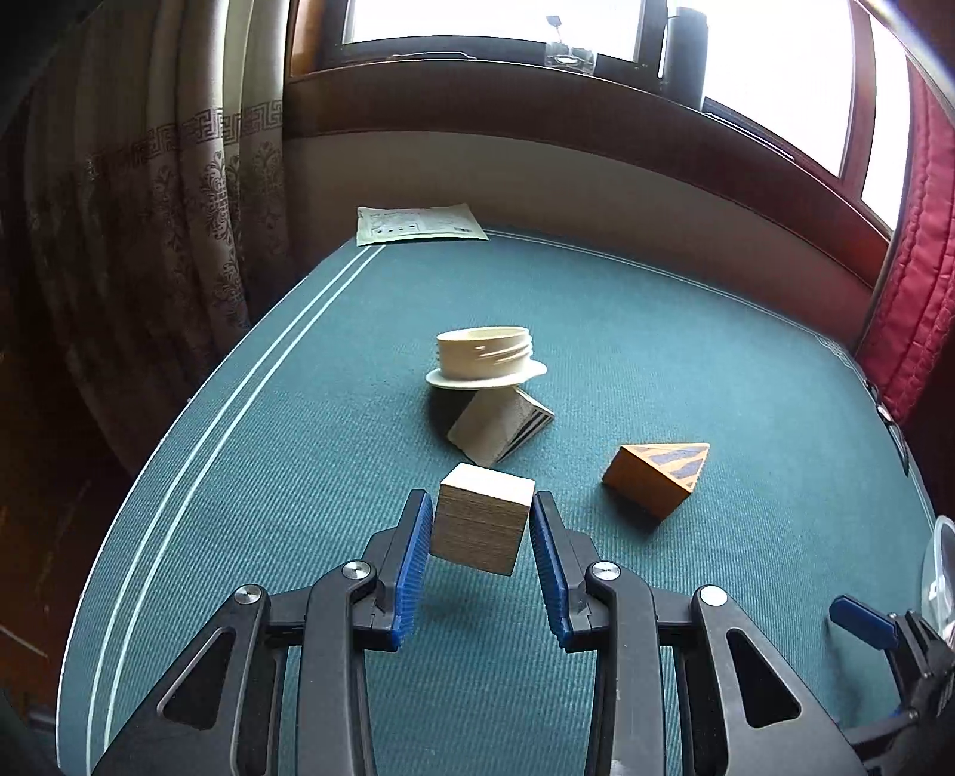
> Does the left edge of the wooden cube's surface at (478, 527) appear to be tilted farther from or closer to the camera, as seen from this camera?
farther
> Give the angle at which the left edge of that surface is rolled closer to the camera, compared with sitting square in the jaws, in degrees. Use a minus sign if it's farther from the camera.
-13
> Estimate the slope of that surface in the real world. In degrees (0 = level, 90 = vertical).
51 degrees
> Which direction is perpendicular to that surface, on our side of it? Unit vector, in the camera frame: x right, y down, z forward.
[-0.21, 0.02, -0.98]
